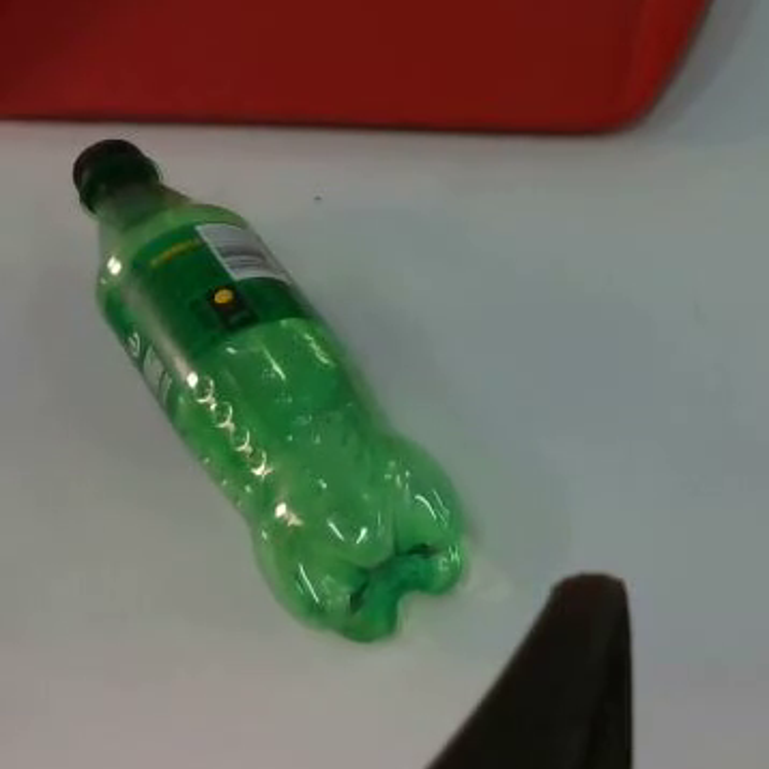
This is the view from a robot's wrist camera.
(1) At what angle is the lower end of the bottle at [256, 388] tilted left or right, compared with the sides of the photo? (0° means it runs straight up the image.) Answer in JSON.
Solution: {"direction": "right", "degrees": 34}
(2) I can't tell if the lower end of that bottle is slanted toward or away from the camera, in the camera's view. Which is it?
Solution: toward
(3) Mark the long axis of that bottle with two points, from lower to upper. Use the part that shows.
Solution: [410, 617] and [90, 147]
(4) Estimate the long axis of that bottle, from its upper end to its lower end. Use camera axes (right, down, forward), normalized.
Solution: [0.49, 0.68, -0.54]
